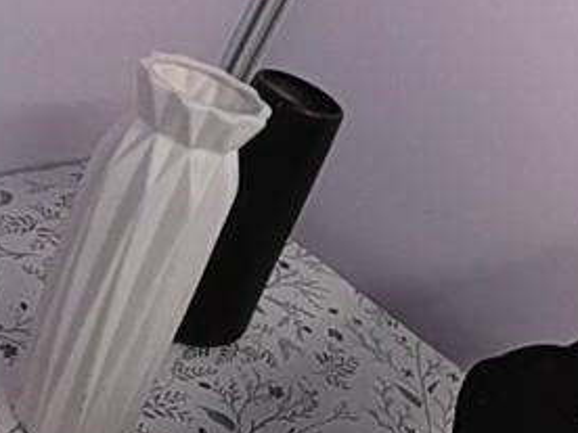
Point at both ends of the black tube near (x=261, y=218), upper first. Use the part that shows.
(x=321, y=87) and (x=205, y=351)
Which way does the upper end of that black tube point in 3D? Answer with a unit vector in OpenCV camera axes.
(0.38, -0.84, -0.39)
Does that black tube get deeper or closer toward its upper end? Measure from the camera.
closer
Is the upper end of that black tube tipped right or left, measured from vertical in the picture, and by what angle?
right by 24 degrees
